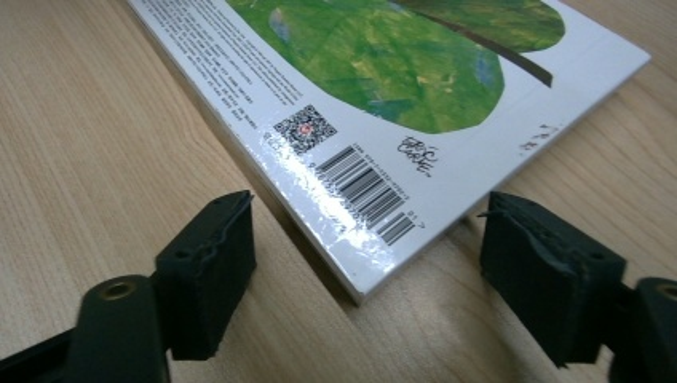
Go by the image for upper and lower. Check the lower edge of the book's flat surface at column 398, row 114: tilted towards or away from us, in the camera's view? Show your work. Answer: Normal (right, down, forward): (-0.02, -0.41, -0.91)
Result: towards
